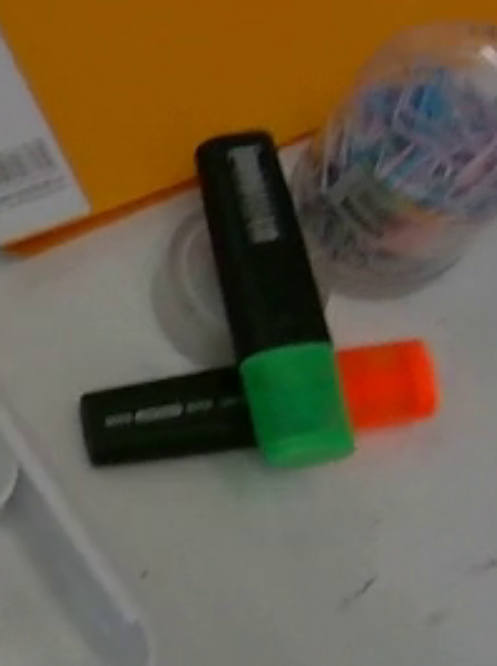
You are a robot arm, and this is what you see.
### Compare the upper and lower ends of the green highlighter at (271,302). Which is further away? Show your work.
Ends: upper (231,131); lower (309,465)
Axis, lower to upper (right, down, forward): [-0.23, -0.89, 0.39]
Result: upper

